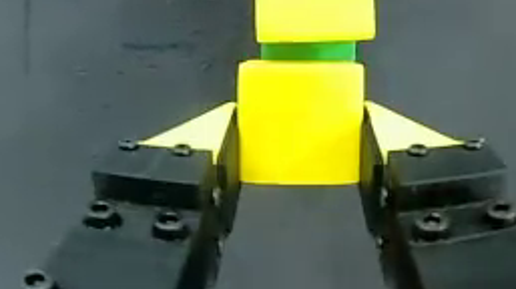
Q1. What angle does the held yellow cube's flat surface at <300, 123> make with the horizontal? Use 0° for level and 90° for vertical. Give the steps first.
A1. Normal (right, down, forward): (-0.15, 0.26, -0.96)
Up: (-0.07, 0.22, -0.97)
Result: 5 degrees

